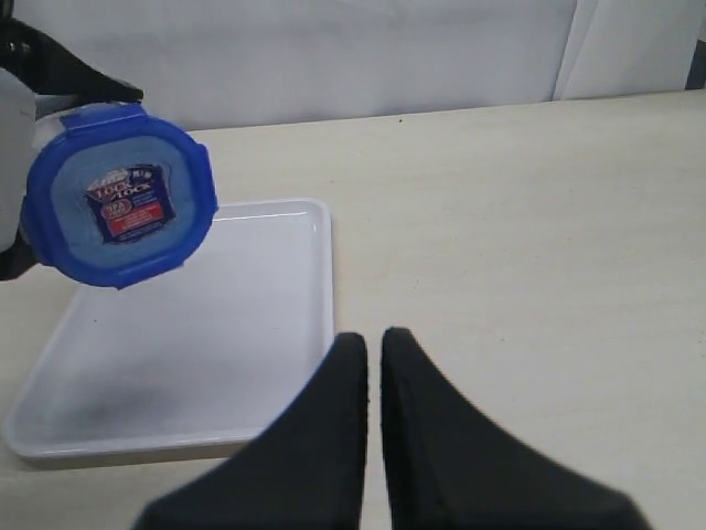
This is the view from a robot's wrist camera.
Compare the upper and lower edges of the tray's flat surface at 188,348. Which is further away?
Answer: Upper
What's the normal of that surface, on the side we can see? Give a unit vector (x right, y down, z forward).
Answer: [-0.04, -0.79, -0.61]
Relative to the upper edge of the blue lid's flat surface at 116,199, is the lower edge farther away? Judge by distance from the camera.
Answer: Yes
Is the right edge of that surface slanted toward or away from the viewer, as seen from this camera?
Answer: Away
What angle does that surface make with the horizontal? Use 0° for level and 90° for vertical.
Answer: 89°
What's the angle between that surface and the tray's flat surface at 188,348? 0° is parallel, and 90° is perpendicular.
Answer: 89°
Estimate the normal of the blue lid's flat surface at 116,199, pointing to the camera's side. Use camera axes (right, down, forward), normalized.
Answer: [0.58, 0.46, -0.68]
